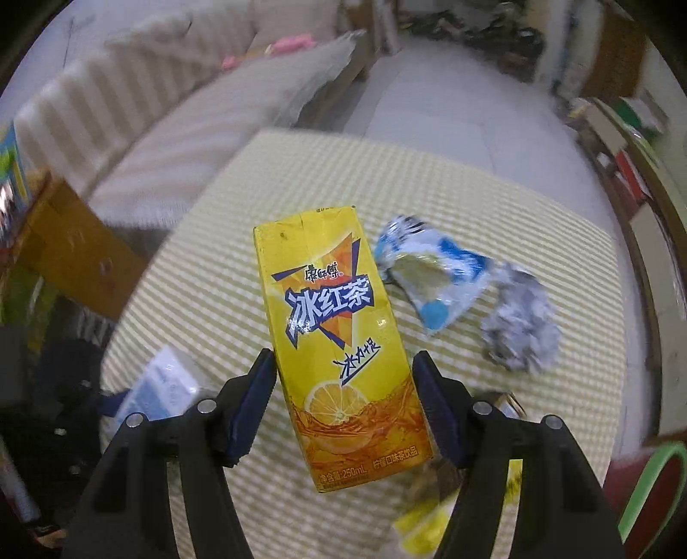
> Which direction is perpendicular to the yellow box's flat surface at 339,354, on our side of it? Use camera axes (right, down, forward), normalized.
(0.05, -0.35, -0.94)
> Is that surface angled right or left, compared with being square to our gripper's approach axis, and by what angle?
3 degrees right.
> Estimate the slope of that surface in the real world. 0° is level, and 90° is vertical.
11 degrees.
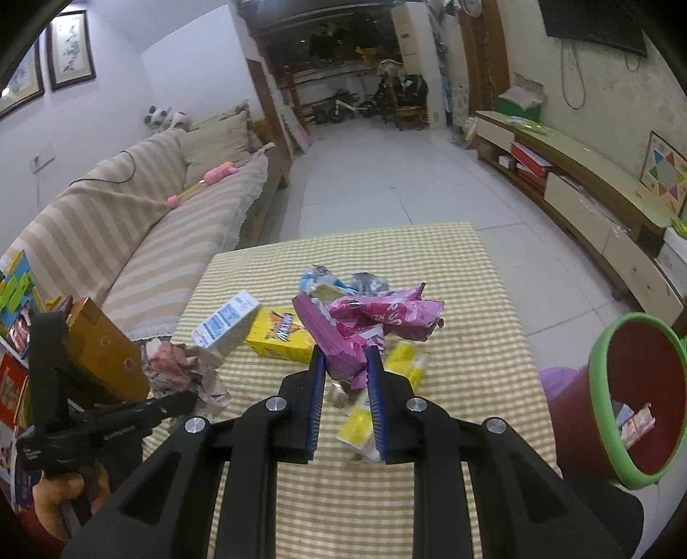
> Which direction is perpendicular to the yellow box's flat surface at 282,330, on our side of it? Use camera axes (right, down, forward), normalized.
(-0.24, -0.72, -0.65)
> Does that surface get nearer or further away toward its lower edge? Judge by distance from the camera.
Nearer.
